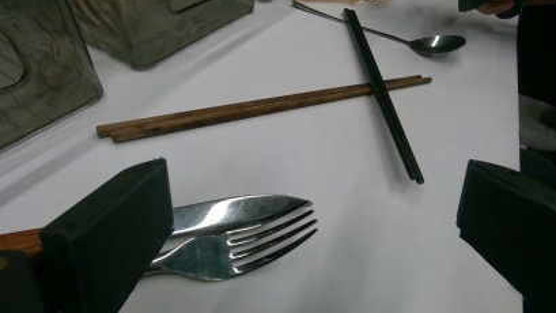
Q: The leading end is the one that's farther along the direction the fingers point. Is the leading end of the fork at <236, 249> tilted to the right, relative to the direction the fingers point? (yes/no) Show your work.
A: Ends: right <318, 228>; left <144, 273>
Axis, left to right (right, down, forward): [0.94, -0.14, 0.32]
Fingers: [0.03, -0.32, 0.95]
Result: Yes.
